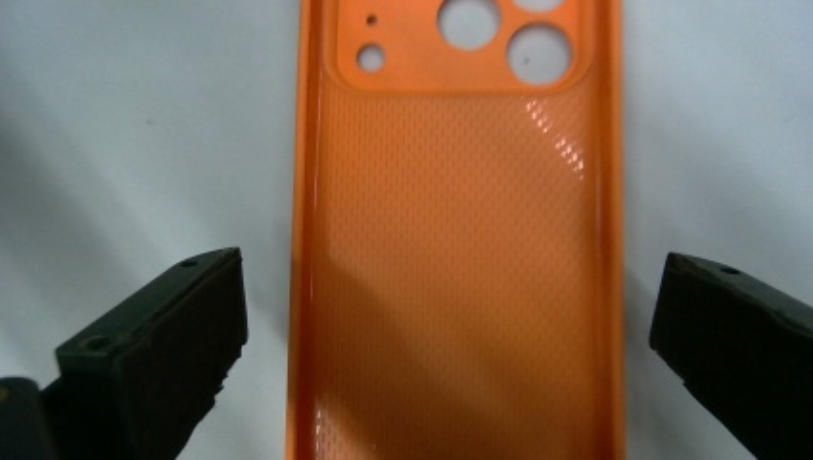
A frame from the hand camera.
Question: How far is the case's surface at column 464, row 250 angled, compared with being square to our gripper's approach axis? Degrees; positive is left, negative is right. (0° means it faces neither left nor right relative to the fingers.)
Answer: 6

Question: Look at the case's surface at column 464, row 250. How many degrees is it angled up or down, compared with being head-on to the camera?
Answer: up by 2°

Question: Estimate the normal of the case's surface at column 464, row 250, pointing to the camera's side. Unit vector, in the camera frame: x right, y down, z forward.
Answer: [-0.09, -0.09, -0.99]

